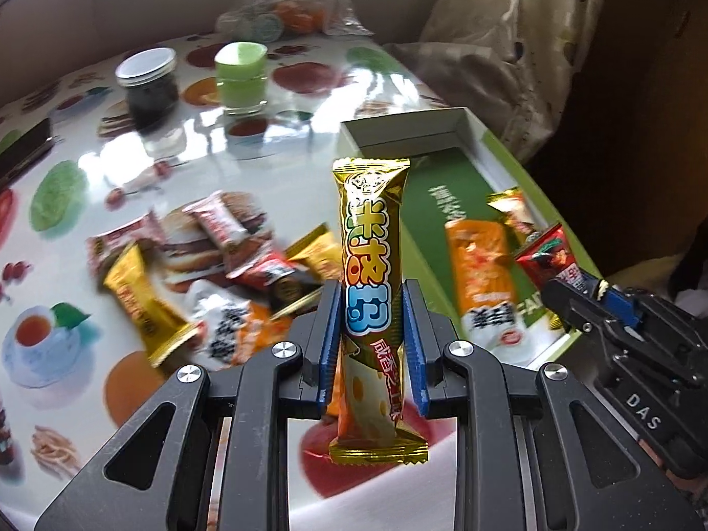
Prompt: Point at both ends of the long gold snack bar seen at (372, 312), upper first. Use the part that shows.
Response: (371, 157) and (372, 465)

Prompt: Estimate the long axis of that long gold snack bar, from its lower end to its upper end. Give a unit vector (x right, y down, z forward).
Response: x=0.02, y=-0.96, z=0.28

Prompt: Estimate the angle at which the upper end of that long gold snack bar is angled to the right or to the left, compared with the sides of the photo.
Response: 0 deg

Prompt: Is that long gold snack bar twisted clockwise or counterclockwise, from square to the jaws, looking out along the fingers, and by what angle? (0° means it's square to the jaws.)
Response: 0 deg

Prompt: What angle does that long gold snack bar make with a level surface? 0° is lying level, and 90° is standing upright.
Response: 12 deg

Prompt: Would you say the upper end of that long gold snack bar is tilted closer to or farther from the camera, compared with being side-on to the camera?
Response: Farther

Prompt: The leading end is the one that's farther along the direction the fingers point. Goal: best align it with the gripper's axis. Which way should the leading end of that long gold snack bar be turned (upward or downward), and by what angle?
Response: Turn it down by 49 deg

